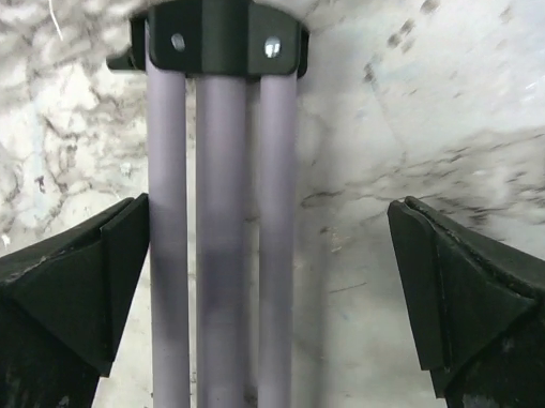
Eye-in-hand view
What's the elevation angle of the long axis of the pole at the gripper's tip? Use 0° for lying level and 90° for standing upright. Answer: 2 deg
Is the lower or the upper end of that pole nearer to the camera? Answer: upper
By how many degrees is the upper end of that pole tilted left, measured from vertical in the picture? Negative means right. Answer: 0
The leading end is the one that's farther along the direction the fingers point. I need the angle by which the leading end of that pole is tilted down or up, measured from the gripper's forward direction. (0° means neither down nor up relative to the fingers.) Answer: up by 45 deg
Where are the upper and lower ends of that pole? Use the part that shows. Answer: [277, 75] and [275, 407]
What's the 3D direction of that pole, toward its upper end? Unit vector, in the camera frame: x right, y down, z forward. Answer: (0.00, -0.98, -0.19)
